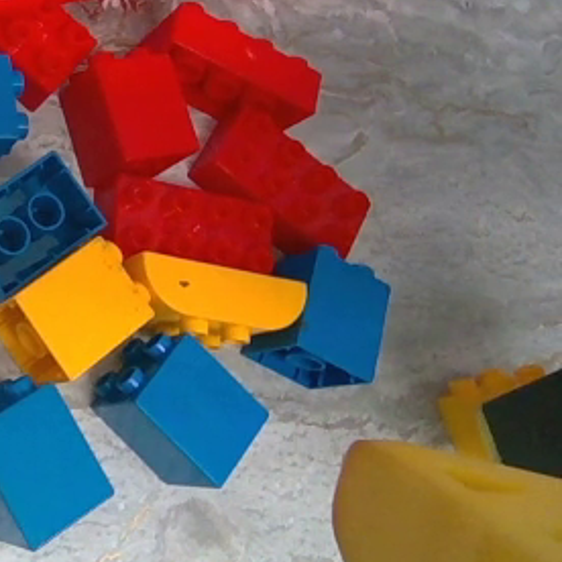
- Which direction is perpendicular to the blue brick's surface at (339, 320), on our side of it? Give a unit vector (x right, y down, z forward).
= [0.61, -0.20, -0.77]
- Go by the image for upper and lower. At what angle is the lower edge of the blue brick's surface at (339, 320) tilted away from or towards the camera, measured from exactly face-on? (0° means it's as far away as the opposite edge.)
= towards the camera by 13 deg
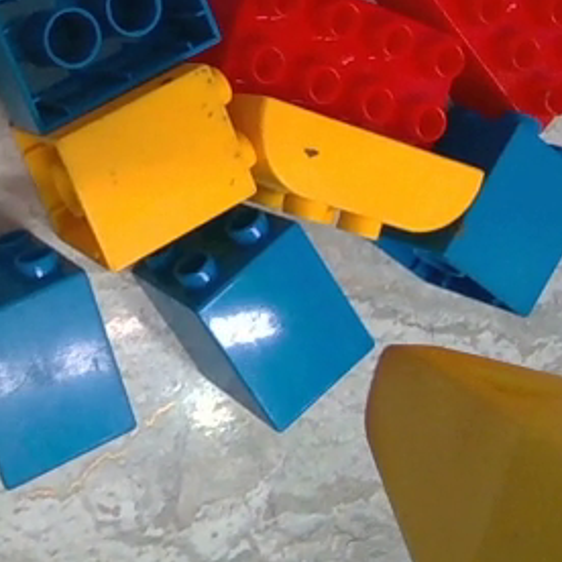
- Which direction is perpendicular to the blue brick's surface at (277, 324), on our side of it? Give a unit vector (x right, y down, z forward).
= [0.55, 0.26, -0.79]
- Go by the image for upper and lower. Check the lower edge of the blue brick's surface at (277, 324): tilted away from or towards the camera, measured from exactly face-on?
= away from the camera
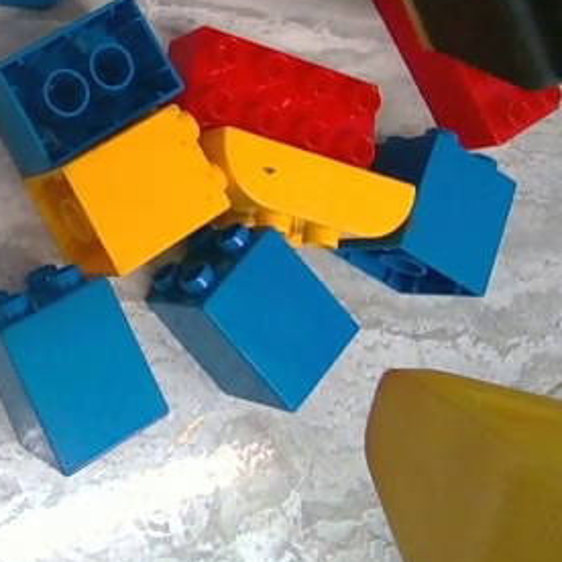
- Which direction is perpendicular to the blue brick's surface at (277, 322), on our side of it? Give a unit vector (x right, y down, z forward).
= [0.57, 0.00, -0.82]
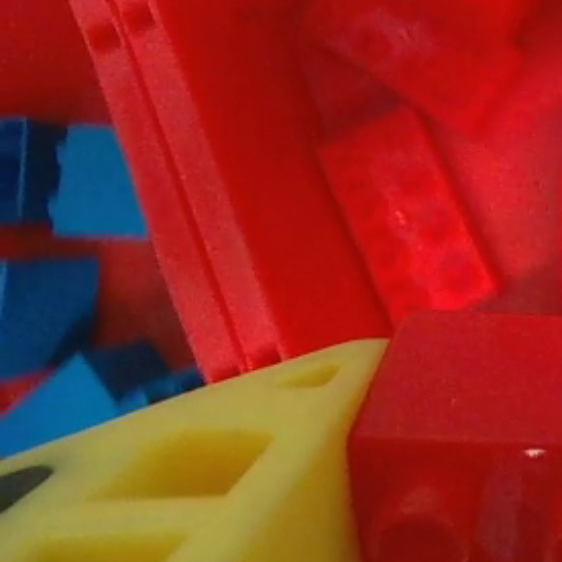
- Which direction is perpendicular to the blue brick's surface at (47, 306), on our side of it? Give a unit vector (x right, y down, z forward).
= [0.93, 0.04, -0.37]
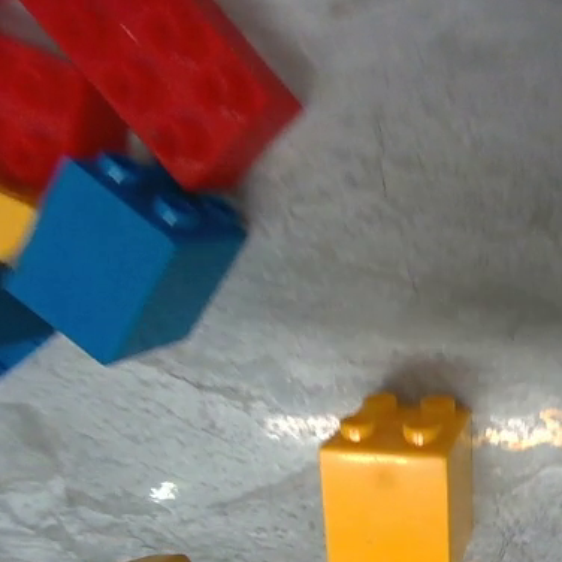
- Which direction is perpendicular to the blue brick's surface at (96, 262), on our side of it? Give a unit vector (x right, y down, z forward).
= [-0.46, 0.13, -0.88]
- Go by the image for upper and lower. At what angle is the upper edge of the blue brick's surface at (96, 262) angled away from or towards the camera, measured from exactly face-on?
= towards the camera by 9 deg
